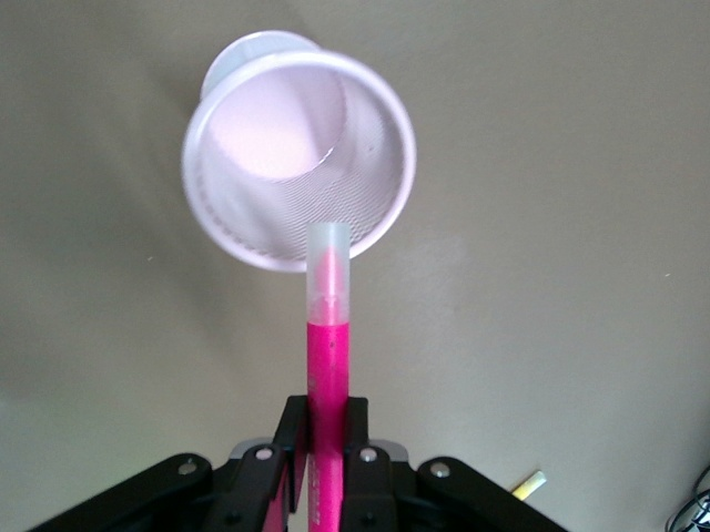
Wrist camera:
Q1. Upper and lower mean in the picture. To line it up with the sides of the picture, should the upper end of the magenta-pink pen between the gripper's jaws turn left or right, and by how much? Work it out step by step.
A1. Ends: upper (329,223); lower (326,531)
Result: Turn it left by 1 degree

